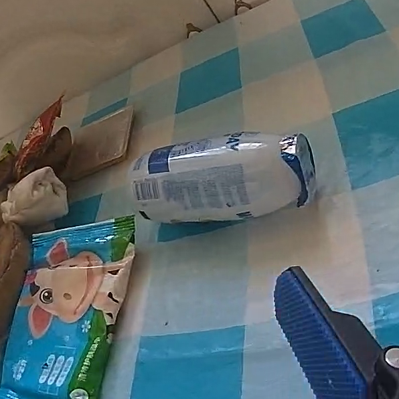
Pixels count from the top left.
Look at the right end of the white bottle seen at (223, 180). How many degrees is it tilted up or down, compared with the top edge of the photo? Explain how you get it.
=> Ends: right (314, 171); left (131, 188)
Result: Up by 5°.
